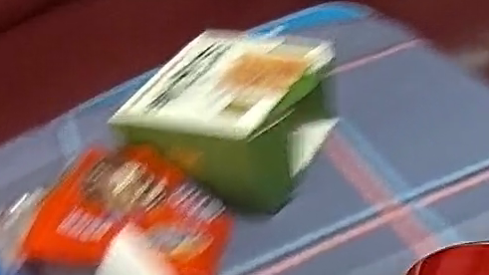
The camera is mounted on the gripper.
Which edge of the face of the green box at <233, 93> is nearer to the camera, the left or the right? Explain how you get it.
Normal (right, down, forward): (-0.18, -0.79, -0.59)
Result: the right edge
